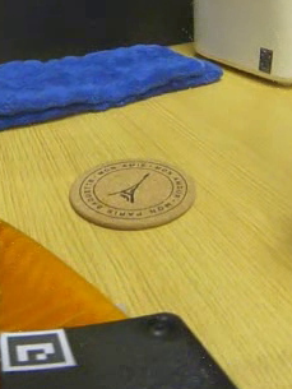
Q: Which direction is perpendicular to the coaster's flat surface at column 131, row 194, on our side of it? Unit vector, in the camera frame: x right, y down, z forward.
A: [0.05, -0.80, -0.60]
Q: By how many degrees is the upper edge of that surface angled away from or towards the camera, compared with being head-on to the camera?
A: 53 degrees away
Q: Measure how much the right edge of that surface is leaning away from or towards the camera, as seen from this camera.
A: 4 degrees away
